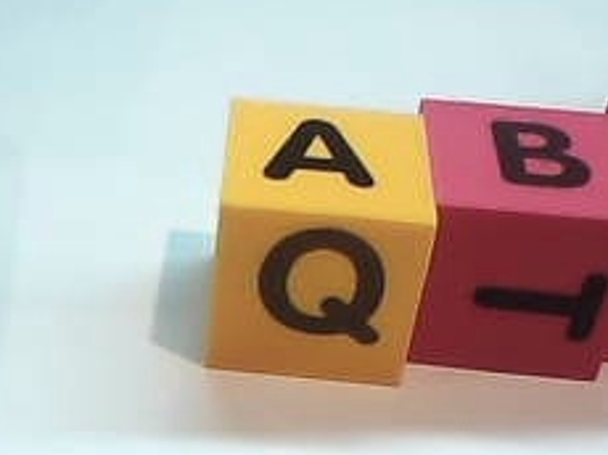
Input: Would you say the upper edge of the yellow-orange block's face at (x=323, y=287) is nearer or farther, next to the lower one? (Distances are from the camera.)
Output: nearer
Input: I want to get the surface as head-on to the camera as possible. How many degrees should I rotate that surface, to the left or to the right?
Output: turn it 1 degree left
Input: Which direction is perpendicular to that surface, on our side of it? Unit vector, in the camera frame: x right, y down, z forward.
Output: (0.00, 0.58, -0.82)
